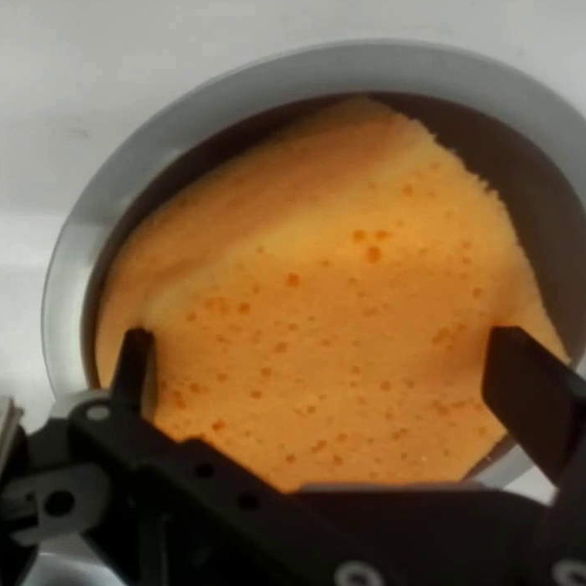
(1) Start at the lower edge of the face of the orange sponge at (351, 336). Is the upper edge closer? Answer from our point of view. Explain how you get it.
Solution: Normal (right, down, forward): [0.20, 0.41, -0.89]
Result: Yes
